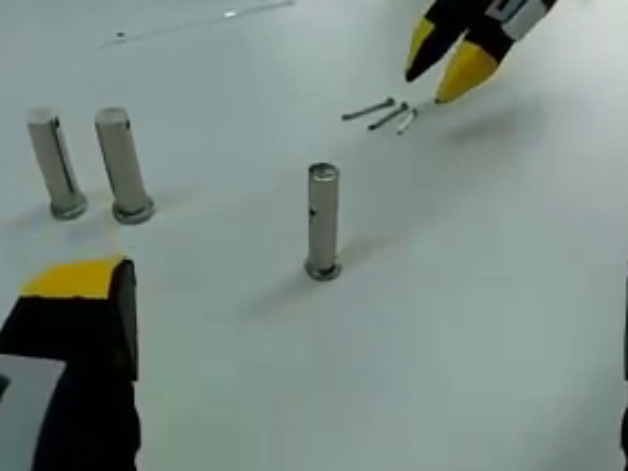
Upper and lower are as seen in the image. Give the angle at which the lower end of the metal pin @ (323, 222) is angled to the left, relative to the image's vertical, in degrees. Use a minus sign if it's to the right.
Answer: 1
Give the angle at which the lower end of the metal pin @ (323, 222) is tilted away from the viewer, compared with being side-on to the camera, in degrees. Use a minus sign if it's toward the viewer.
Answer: 44
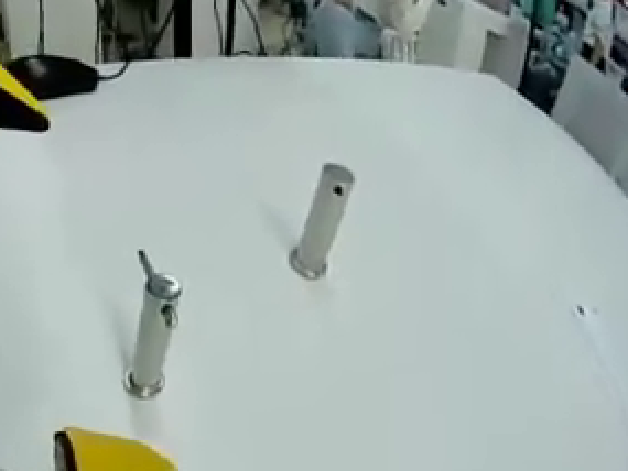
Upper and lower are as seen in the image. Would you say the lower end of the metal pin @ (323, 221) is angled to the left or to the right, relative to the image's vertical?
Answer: left
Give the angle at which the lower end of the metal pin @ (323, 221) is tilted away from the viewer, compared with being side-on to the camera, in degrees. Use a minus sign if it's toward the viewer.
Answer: 34
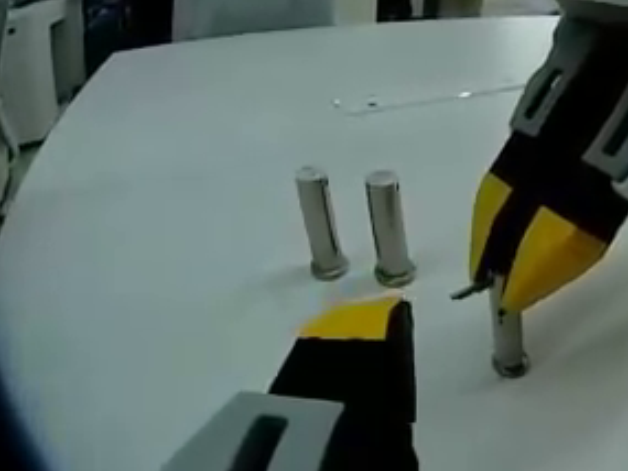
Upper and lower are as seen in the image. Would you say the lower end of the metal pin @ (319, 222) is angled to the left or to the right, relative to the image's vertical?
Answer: right
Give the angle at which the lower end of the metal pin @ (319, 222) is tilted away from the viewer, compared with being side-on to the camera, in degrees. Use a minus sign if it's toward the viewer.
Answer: 31
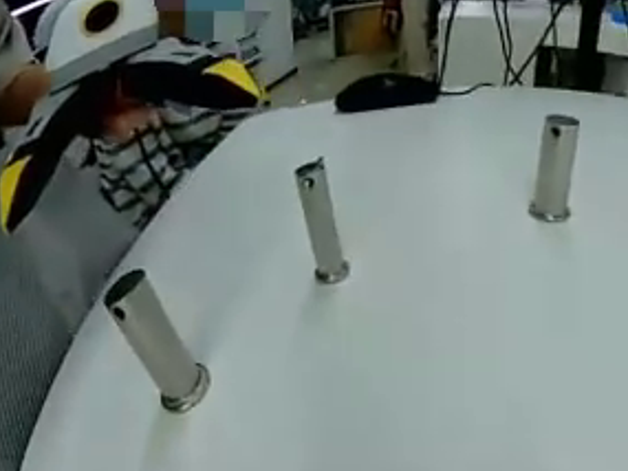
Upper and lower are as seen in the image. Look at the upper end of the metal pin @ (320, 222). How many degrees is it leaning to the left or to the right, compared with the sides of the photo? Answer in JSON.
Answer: {"direction": "left", "degrees": 12}
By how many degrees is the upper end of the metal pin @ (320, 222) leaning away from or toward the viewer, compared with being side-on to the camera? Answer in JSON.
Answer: {"direction": "toward", "degrees": 30}
